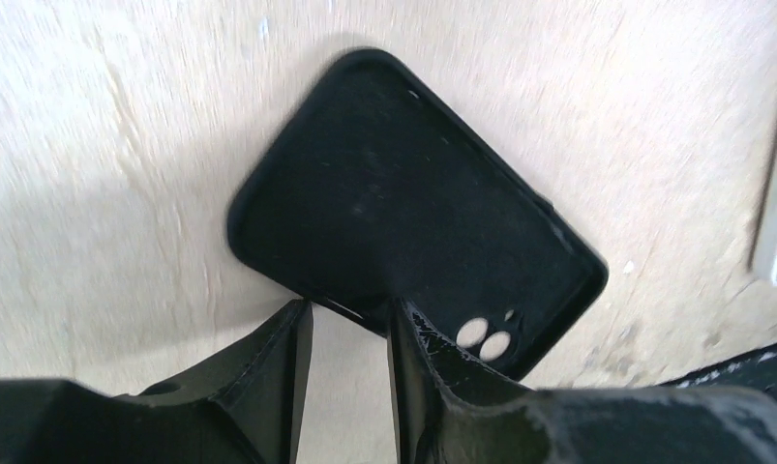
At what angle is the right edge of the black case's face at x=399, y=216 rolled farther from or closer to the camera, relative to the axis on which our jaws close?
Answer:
15° farther
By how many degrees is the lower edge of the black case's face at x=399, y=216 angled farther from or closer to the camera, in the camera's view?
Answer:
25° farther
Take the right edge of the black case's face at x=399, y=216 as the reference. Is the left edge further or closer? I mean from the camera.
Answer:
closer
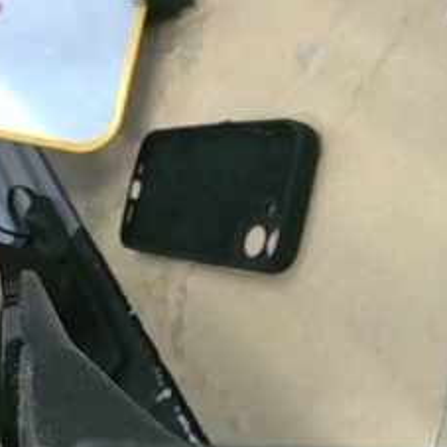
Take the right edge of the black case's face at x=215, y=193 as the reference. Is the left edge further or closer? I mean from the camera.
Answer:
further
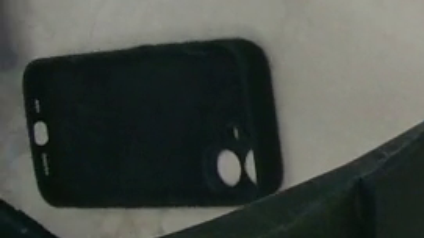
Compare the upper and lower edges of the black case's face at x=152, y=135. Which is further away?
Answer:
lower
